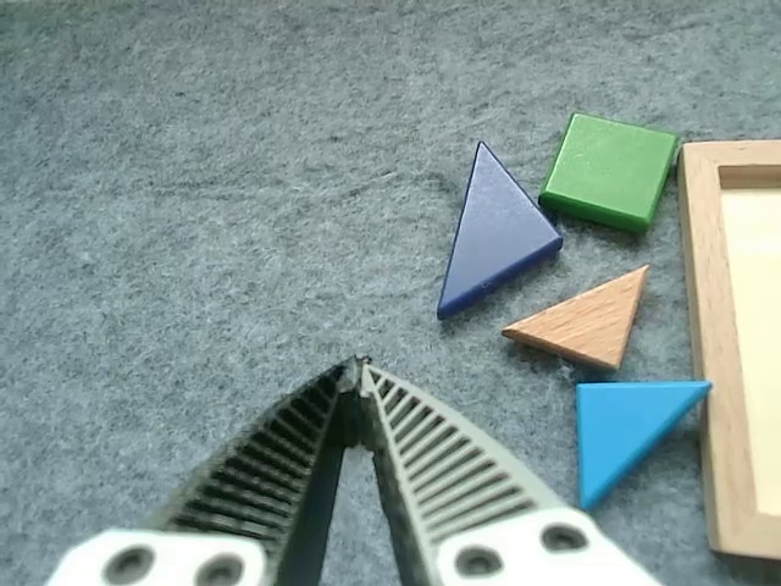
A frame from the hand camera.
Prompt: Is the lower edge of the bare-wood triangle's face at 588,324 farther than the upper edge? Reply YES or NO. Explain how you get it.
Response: Normal (right, down, forward): (-0.19, -0.36, -0.91)
Result: NO

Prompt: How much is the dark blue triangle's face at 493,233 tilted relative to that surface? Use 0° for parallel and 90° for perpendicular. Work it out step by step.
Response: Normal (right, down, forward): (-0.18, -0.36, -0.92)
Other normal: (-0.19, -0.36, -0.91)
Result: 1 degree

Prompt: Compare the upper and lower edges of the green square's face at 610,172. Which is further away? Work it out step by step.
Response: Normal (right, down, forward): (-0.19, -0.36, -0.91)
Result: upper

